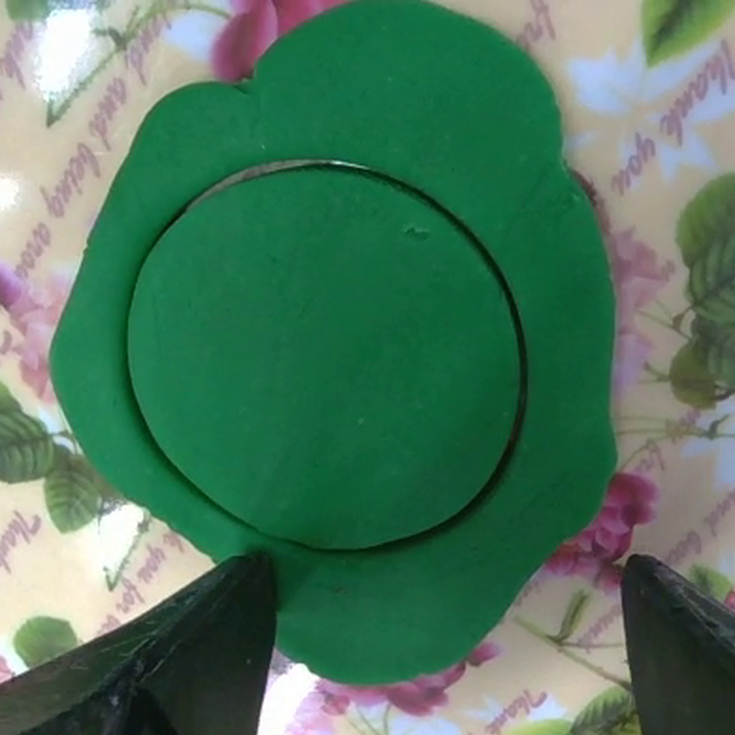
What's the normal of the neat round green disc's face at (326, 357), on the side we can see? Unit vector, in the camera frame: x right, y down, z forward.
[-0.16, 0.31, -0.94]
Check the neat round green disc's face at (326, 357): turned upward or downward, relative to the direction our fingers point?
upward
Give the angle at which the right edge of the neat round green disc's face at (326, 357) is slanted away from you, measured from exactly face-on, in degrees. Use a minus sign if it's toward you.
-12
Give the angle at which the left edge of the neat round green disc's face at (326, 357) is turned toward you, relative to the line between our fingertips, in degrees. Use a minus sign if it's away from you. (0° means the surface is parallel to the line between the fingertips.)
-3
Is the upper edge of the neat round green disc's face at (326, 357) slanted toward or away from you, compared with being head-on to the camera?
toward me
